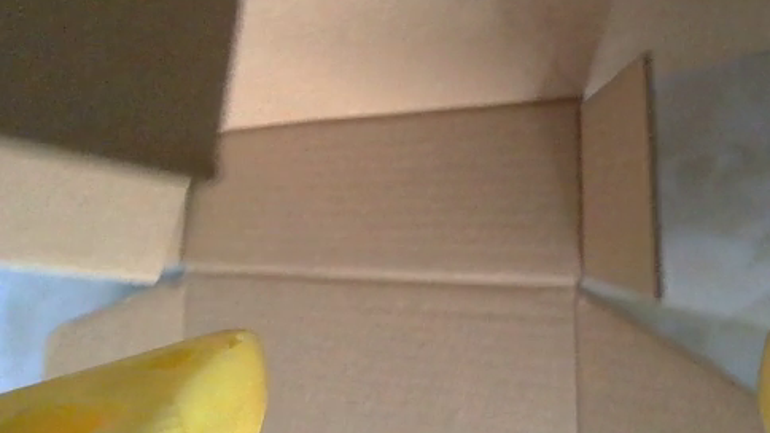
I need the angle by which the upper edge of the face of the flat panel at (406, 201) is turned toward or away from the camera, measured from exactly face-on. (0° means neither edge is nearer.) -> away by 1 deg
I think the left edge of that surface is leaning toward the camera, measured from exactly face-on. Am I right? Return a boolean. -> false
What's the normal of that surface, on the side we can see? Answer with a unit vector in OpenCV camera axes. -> [-0.59, 0.00, -0.81]
